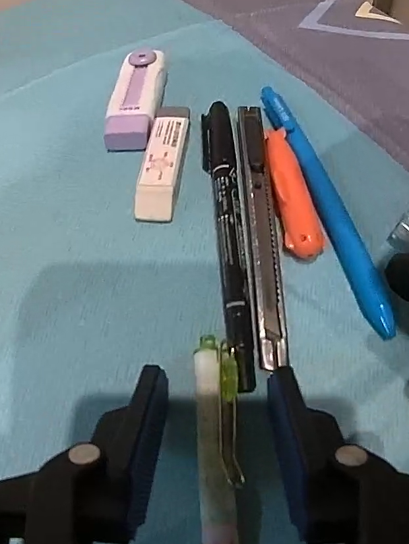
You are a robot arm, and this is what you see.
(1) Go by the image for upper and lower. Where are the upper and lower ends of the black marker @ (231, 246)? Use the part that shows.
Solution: (214, 102) and (247, 391)
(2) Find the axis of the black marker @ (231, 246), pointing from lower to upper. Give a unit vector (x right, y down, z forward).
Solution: [-0.07, -0.88, 0.47]
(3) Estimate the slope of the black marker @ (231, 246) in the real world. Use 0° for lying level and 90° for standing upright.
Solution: 2 degrees
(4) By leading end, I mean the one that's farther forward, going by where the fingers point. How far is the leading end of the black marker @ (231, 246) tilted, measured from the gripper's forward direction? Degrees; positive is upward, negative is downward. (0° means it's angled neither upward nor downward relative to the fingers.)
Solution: 47
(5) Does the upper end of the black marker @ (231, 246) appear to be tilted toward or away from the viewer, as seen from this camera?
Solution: away
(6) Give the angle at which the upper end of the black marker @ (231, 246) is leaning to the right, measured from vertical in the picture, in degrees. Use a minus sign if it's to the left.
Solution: -7
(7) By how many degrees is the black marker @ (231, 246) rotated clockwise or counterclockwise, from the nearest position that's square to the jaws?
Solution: 7 degrees CCW
